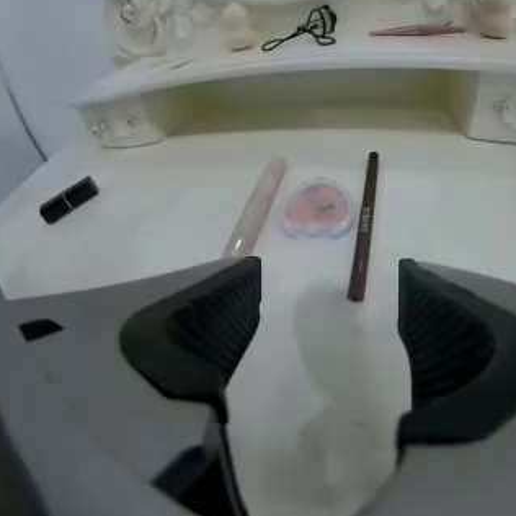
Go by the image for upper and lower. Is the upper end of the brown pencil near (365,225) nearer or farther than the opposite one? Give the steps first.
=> Ends: upper (374,152); lower (354,301)
Axis, lower to upper (right, down, forward): x=0.38, y=-0.84, z=0.38
Result: Farther
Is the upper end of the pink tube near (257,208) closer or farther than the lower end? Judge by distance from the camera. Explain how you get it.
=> Ends: upper (280,158); lower (233,262)
Axis, lower to upper (right, down, forward): x=0.32, y=-0.85, z=0.42
Result: Farther
